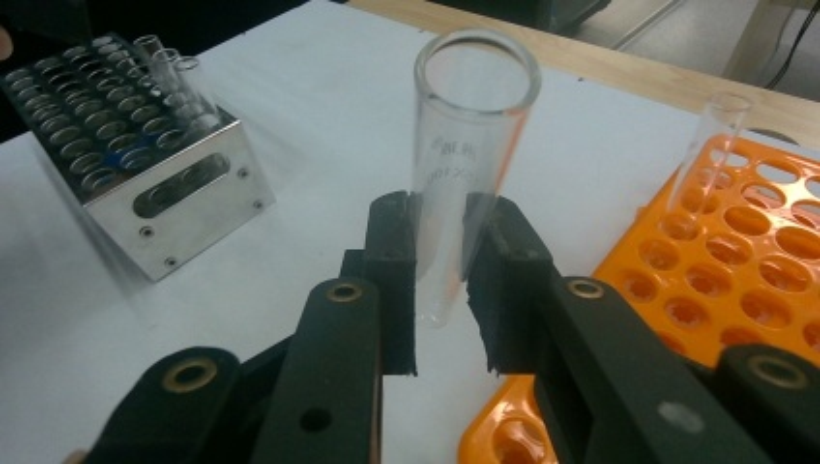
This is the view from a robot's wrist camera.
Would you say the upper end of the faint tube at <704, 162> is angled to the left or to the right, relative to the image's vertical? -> to the right
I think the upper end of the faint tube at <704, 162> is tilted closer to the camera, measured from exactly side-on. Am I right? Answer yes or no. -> yes
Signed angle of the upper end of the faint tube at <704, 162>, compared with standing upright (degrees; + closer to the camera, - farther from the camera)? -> 10
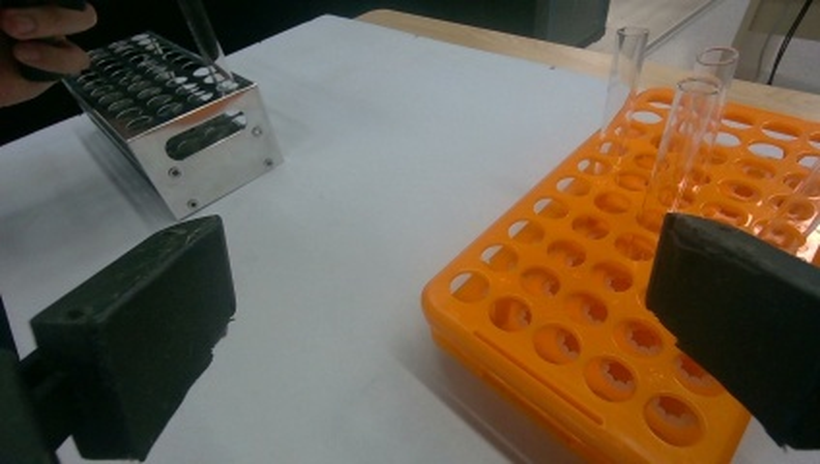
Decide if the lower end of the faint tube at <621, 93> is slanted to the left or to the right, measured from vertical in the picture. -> to the left
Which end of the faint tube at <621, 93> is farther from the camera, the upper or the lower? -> the lower end
